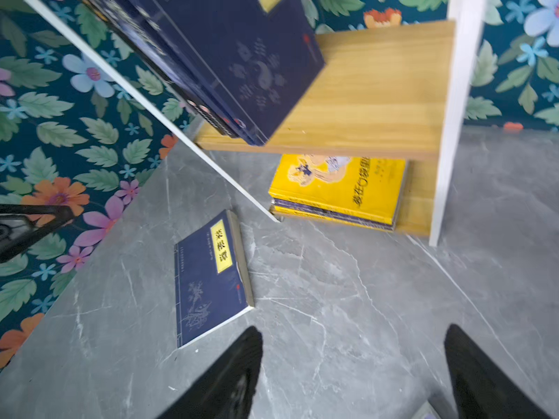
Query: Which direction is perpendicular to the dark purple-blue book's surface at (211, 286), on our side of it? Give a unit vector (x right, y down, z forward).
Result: [-0.50, -0.41, -0.77]
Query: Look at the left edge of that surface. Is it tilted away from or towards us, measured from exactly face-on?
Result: away from us
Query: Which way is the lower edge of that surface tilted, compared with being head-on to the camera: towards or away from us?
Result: towards us
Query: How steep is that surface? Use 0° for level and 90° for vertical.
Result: 5 degrees
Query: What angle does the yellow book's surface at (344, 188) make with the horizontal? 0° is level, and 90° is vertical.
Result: 5 degrees
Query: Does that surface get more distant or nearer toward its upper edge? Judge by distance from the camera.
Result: more distant
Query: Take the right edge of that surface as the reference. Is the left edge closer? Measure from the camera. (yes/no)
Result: no
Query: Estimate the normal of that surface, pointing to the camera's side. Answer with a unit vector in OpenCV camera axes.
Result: [-0.46, -0.39, -0.80]
